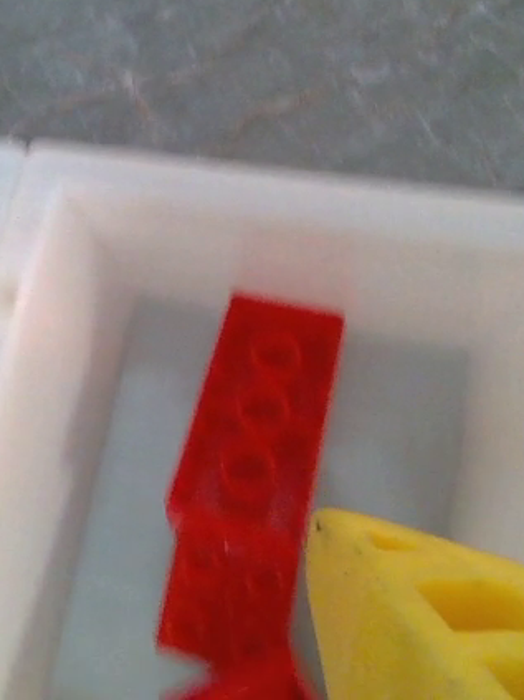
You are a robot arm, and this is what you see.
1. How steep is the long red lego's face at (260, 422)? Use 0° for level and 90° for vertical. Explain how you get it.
Normal (right, down, forward): x=0.01, y=-0.30, z=-0.96
Up: x=-0.04, y=-0.22, z=-0.97
Result: 5 deg
